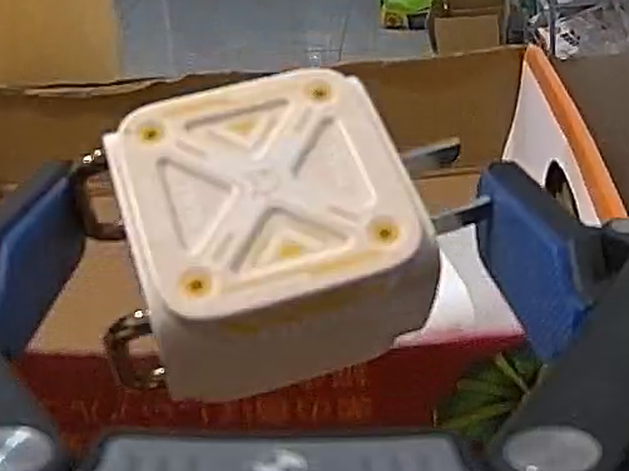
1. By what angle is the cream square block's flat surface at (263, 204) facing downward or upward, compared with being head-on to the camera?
34° up
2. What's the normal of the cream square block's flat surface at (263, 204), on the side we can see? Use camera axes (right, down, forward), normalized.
[0.04, -0.53, -0.85]
